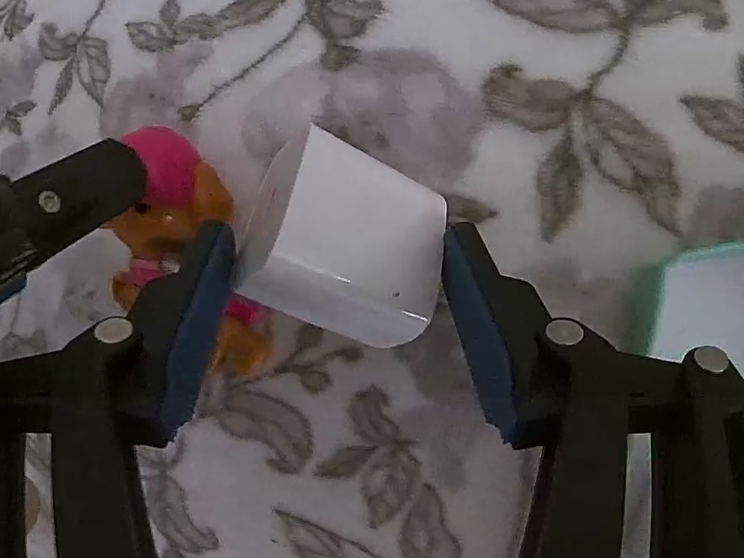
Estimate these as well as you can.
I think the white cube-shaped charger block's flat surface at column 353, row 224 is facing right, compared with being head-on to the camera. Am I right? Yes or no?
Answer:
yes
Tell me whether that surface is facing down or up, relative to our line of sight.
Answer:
up
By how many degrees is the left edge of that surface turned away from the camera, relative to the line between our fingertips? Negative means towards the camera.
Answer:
-29
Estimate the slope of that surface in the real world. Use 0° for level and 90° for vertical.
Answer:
53 degrees
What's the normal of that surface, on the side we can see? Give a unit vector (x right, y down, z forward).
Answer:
[0.55, -0.26, -0.80]
